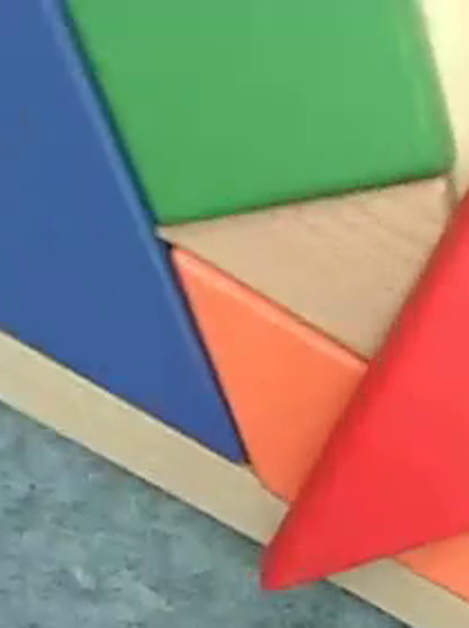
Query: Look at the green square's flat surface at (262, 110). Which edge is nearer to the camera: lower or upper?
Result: The upper edge.
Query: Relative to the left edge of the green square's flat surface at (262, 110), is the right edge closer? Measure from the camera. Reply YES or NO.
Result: YES
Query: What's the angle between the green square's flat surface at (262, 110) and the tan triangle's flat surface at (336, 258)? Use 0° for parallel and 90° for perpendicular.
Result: 3 degrees.
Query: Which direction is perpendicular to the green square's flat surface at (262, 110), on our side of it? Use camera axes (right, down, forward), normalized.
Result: [-0.30, 0.41, -0.86]
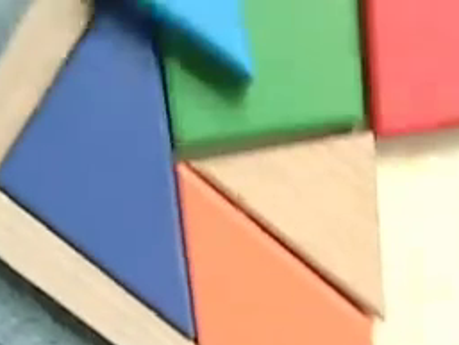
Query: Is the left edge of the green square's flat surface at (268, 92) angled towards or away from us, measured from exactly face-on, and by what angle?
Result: 4 degrees towards us.
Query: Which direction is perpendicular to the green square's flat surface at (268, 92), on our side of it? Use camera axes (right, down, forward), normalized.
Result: [0.02, -0.03, -1.00]
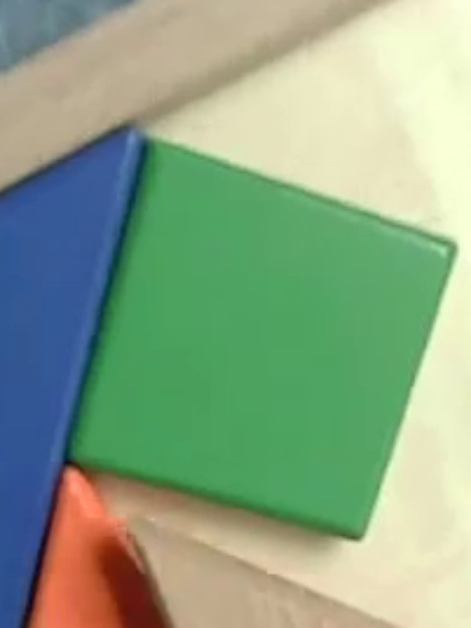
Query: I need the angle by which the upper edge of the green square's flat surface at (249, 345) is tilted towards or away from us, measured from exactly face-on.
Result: 2 degrees towards us.
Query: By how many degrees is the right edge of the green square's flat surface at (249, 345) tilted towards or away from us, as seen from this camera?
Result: 2 degrees away from us.
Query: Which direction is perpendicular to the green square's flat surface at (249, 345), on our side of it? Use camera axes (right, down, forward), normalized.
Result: [0.03, 0.01, -1.00]
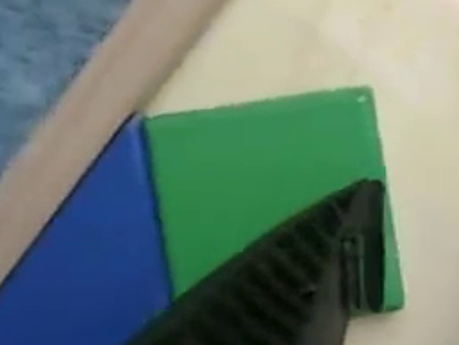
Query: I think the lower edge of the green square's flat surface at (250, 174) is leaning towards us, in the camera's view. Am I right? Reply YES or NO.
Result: NO
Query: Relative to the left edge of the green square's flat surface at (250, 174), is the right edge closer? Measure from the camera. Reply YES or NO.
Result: YES
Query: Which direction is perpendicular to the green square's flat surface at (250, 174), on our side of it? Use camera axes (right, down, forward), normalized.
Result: [-0.20, 0.20, -0.96]
